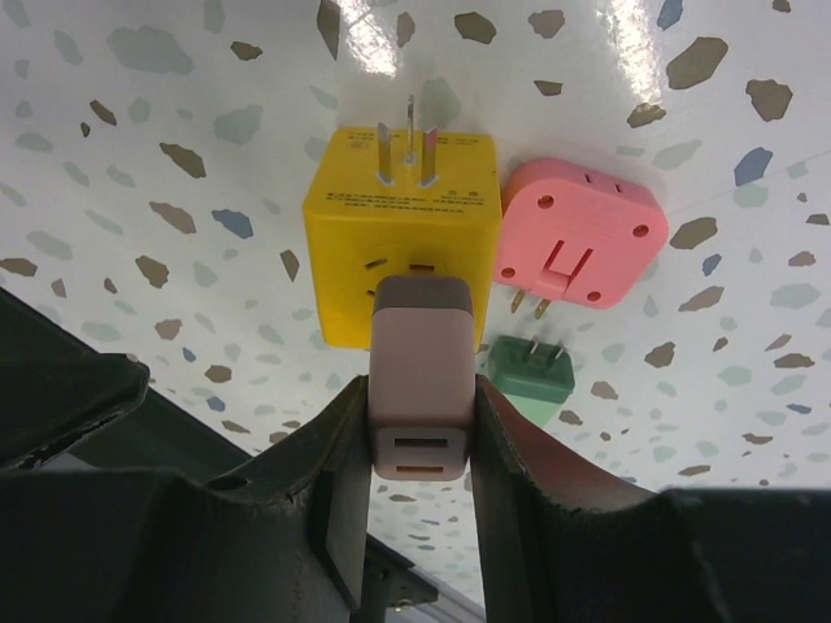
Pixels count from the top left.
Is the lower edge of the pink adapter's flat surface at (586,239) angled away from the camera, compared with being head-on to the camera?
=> Yep
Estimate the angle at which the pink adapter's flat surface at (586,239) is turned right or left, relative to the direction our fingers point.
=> 3 deg left
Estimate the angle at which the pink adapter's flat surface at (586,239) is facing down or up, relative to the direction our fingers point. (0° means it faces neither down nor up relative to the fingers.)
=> 6 deg up
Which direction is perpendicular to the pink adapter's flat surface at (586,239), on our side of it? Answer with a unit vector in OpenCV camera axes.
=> (-0.07, 0.68, -0.73)
